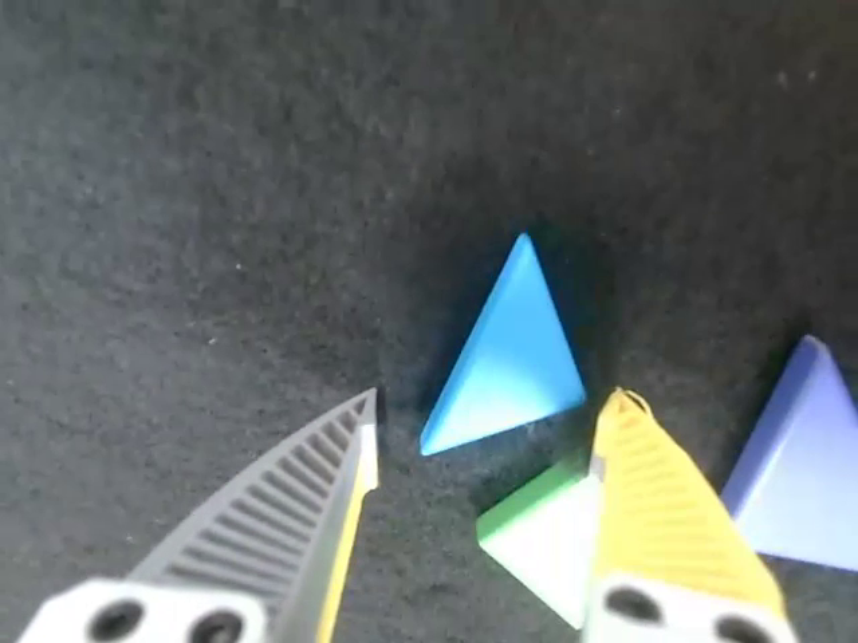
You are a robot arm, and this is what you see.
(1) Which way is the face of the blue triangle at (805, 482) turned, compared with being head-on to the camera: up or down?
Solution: Down
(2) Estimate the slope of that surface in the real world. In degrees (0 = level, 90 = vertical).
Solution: 2°
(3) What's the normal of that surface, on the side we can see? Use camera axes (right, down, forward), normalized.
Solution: x=-0.01, y=0.40, z=-0.92
